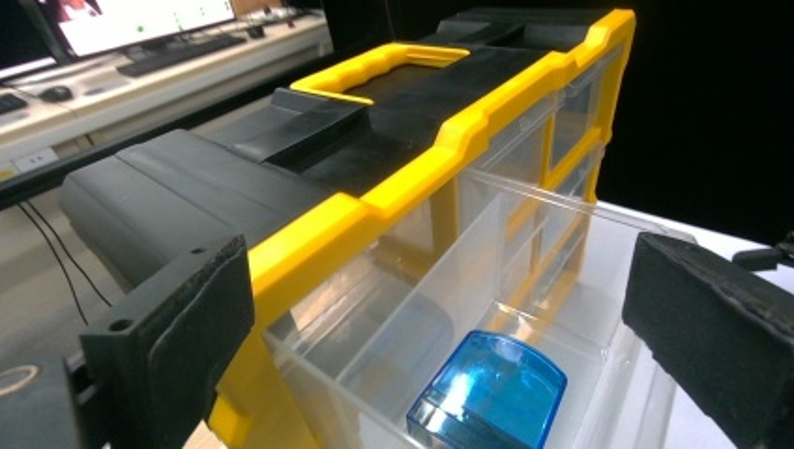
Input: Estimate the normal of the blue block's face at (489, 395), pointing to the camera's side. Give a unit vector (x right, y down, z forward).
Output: x=-0.03, y=-0.73, z=-0.68
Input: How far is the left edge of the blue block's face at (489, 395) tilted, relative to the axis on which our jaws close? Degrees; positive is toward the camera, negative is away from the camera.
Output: -2
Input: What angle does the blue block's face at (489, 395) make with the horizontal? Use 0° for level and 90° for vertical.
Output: 7°.
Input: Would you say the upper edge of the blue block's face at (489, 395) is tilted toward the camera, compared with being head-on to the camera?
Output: No.
